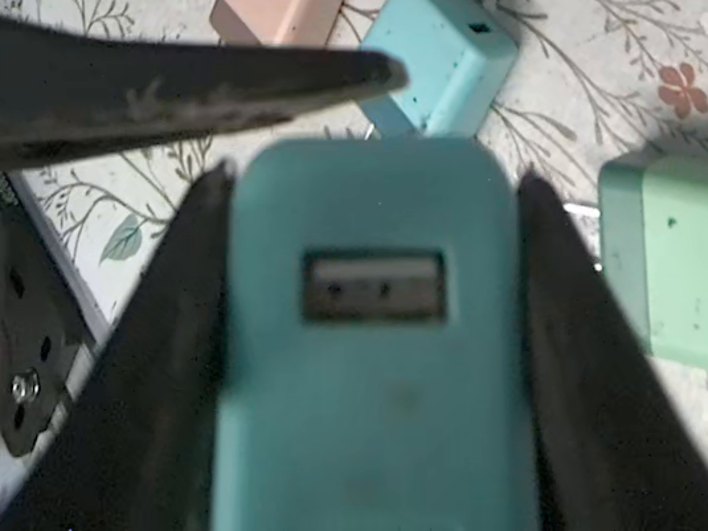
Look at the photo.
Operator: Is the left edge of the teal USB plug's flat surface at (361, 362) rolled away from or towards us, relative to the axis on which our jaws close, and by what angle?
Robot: 0°
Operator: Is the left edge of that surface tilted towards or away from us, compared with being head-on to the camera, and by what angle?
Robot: 0°
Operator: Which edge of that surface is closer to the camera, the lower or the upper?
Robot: the upper edge
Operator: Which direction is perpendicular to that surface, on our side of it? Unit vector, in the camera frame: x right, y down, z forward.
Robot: x=-0.01, y=0.12, z=-0.99
